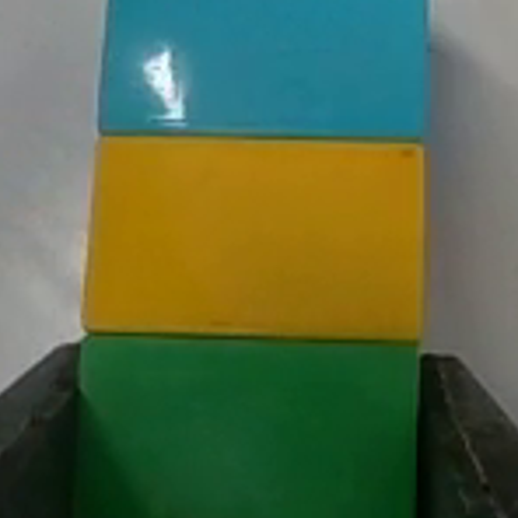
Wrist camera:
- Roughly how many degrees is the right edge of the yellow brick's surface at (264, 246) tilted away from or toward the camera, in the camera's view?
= 4 degrees toward the camera.
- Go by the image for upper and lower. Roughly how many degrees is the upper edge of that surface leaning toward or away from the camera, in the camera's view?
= 9 degrees away from the camera.
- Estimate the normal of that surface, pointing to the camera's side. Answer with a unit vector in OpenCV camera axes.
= (-0.08, -0.14, -0.99)
